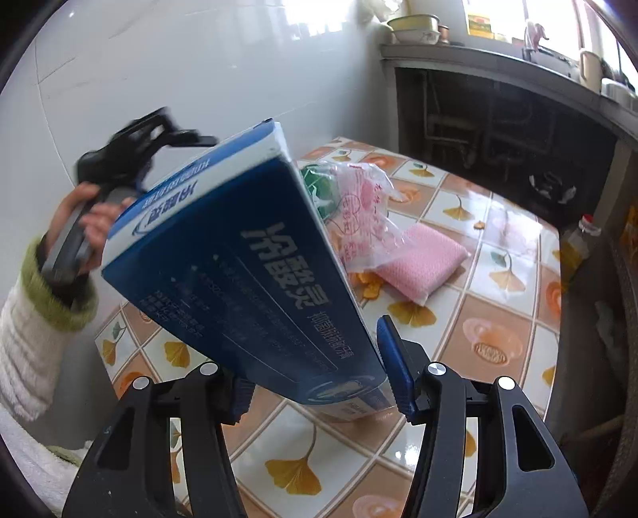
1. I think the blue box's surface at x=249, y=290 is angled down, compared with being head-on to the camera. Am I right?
yes
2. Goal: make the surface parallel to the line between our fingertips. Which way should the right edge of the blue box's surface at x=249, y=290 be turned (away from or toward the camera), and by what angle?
turn it toward the camera by 12°
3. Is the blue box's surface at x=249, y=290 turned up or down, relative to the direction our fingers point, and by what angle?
down by 28°
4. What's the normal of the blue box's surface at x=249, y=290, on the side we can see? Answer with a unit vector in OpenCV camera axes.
x=0.19, y=0.65, z=-0.74
